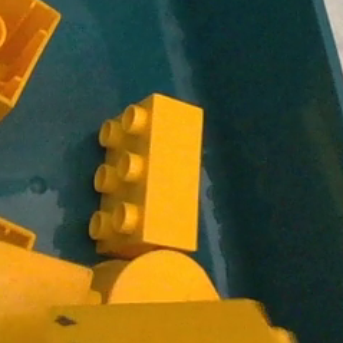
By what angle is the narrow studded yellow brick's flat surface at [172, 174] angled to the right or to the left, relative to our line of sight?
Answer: 32 degrees to the right
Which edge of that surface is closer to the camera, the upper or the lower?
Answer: the lower edge
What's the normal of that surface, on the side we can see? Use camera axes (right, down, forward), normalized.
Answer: (0.51, -0.24, -0.83)
